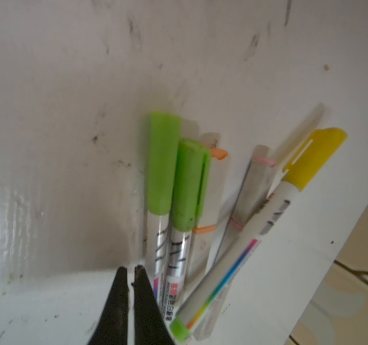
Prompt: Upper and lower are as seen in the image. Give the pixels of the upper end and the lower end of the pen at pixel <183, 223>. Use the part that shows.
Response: <196, 140> and <168, 320>

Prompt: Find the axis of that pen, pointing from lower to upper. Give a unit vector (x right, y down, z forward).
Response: x=0.13, y=-0.92, z=-0.38

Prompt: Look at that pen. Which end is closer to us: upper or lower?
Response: The upper end.

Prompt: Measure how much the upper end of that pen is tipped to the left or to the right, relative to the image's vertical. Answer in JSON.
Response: {"direction": "right", "degrees": 9}

